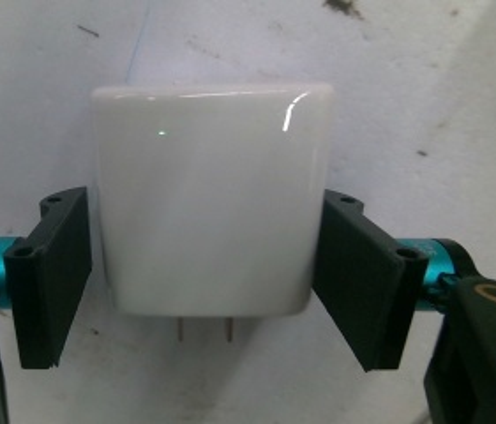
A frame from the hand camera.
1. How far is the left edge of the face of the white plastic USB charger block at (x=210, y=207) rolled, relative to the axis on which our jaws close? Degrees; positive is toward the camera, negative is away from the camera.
-3
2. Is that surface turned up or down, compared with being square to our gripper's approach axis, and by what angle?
down by 2 degrees
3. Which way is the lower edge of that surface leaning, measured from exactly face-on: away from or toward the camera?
away from the camera
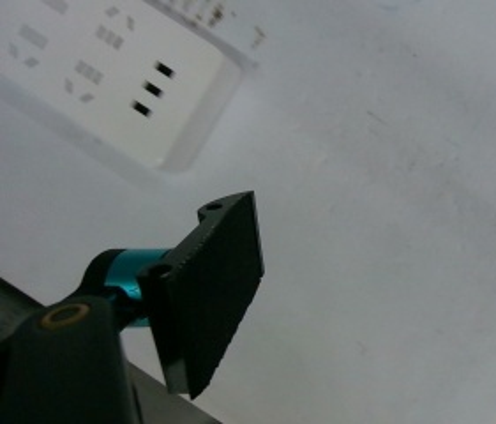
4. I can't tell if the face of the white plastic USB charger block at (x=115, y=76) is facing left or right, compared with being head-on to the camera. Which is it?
left
